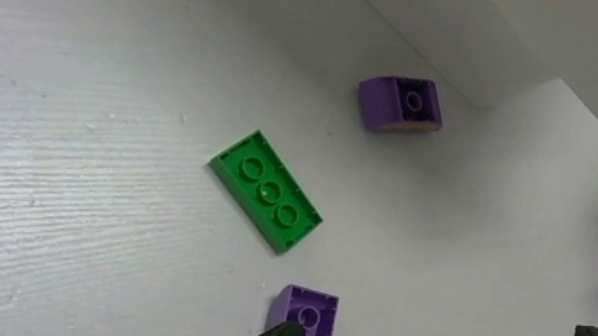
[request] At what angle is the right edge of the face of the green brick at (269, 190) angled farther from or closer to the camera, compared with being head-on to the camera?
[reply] 24 deg farther from the camera.
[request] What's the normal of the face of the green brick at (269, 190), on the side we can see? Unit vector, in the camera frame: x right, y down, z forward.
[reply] [0.45, -0.21, -0.87]
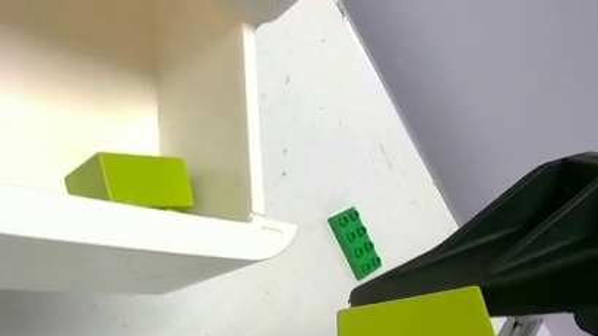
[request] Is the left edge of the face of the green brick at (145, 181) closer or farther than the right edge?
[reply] Closer.
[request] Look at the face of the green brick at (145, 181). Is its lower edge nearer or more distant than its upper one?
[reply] Nearer.
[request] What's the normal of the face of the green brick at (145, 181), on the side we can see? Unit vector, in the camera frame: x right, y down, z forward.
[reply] [0.60, -0.28, -0.75]
